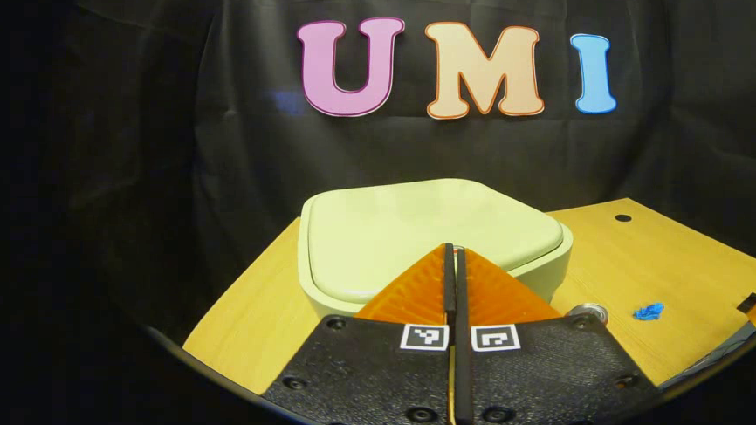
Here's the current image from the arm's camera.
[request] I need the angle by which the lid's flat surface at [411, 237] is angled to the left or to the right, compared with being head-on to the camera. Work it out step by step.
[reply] Normal (right, down, forward): [-0.09, -0.89, -0.45]
Result: 7 deg left
